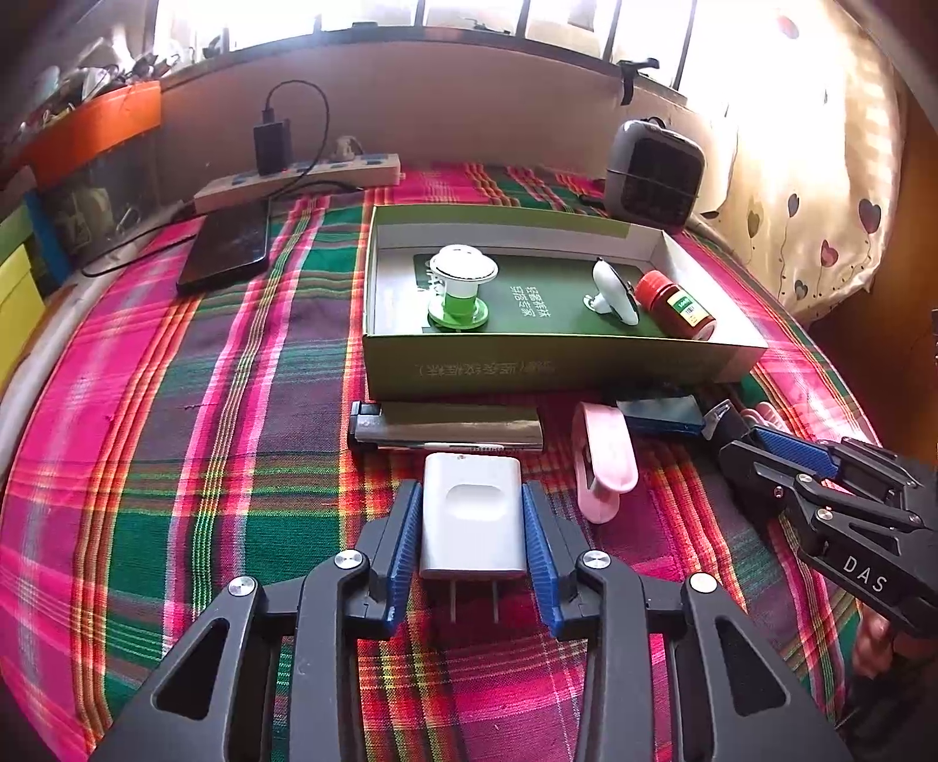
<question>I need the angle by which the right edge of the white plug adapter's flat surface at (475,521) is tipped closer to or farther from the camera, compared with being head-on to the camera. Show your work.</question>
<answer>Normal (right, down, forward): x=0.10, y=-0.62, z=-0.78
Result: 7 degrees farther</answer>
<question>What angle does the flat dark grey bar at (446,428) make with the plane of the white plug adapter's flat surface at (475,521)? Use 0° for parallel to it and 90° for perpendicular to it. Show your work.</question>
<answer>Ends: right (543,428); left (349,426)
Axis, left to right (right, down, forward): x=0.99, y=0.02, z=0.14
Other normal: x=0.10, y=-0.62, z=-0.78
Result: 1 degree</answer>
